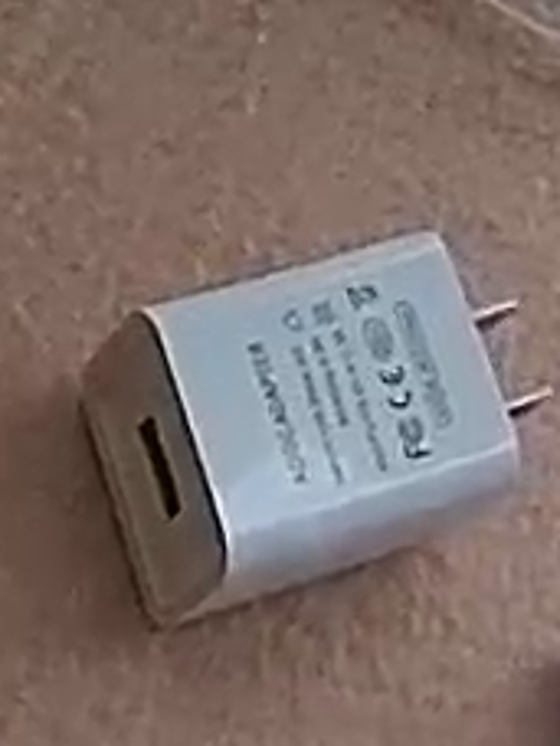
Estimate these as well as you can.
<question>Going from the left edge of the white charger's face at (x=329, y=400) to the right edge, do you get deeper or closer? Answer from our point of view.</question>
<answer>deeper</answer>
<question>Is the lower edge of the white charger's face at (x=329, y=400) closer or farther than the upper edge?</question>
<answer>closer</answer>
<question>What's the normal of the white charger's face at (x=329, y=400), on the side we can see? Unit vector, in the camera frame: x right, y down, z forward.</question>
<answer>(0.45, -0.39, -0.80)</answer>
